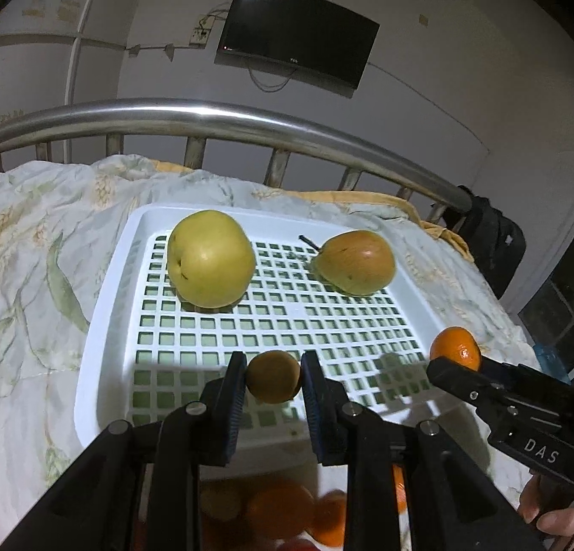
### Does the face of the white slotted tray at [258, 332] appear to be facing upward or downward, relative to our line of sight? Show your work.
Normal (right, down, forward): (0.31, -0.74, -0.60)
Result: up

